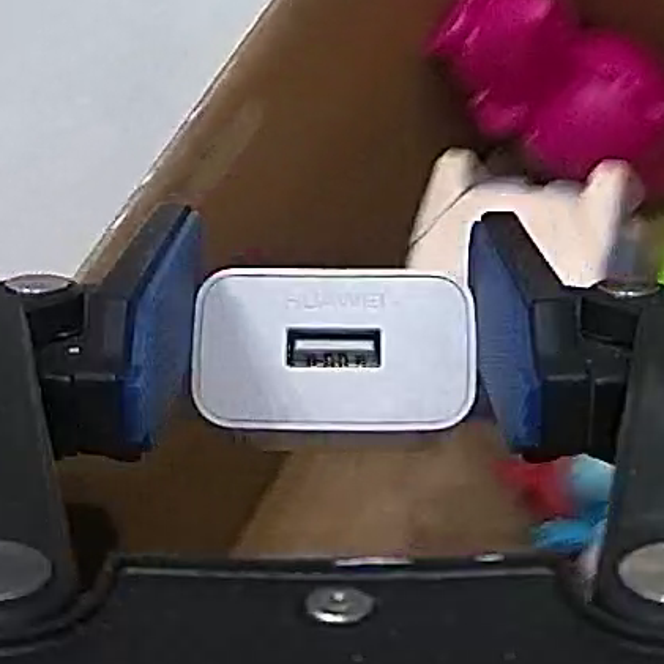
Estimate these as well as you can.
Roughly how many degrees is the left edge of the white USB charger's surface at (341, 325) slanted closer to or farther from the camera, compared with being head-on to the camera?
Closer to the camera by 1 degree.
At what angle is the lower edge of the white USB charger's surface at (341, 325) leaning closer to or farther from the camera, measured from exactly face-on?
Farther from the camera by 5 degrees.
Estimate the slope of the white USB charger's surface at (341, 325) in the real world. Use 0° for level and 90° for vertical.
40 degrees.
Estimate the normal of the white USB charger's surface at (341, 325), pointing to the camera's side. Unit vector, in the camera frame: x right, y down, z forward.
(0.01, 0.09, -1.00)
